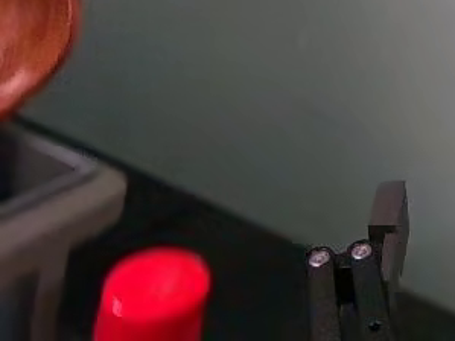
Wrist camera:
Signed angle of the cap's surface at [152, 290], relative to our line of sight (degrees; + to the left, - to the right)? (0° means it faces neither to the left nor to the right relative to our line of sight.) -5
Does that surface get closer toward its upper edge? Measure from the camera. no
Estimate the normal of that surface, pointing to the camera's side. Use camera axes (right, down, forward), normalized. (0.13, -0.81, -0.57)
